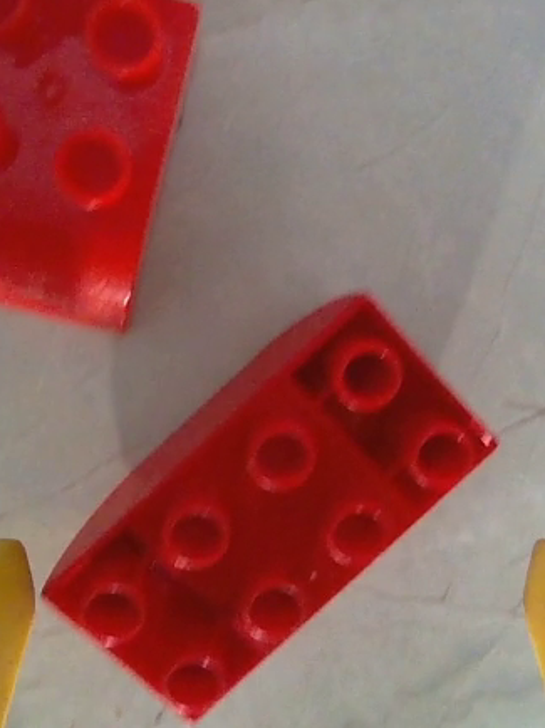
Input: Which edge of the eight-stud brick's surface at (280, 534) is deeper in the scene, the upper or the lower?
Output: Lower
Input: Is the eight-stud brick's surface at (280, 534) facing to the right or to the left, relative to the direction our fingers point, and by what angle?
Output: 5° right
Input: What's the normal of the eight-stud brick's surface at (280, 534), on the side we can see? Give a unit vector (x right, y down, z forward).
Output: x=0.09, y=0.17, z=-0.98
